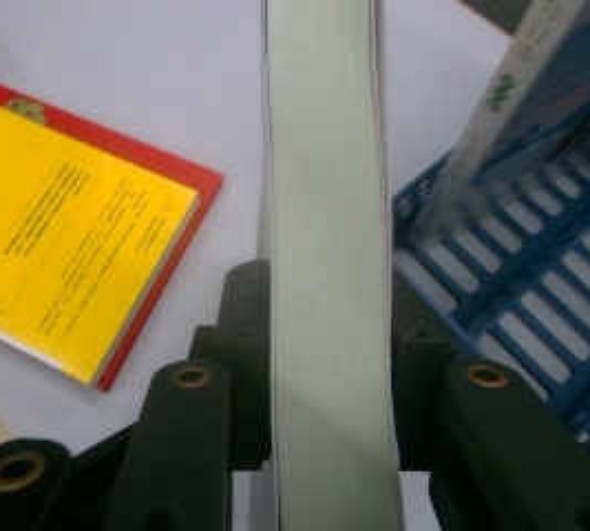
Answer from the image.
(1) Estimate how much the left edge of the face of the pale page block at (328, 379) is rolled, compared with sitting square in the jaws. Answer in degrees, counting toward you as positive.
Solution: 0
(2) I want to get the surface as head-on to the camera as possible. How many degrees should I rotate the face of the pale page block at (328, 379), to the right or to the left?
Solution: turn it 7 degrees to the left
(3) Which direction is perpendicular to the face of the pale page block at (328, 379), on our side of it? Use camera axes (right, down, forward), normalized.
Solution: [0.06, -0.21, -0.97]
